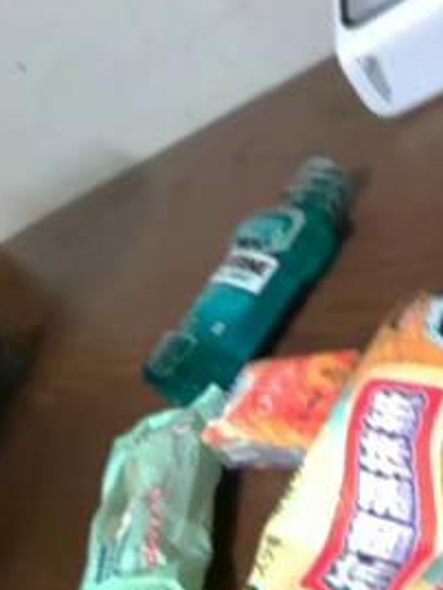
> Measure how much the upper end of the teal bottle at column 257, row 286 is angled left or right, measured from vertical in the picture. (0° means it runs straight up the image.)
right by 38 degrees
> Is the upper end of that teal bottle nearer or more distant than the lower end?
more distant
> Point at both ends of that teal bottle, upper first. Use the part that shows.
column 346, row 173 and column 168, row 398
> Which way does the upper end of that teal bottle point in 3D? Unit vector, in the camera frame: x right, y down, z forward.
x=0.61, y=-0.75, z=0.26
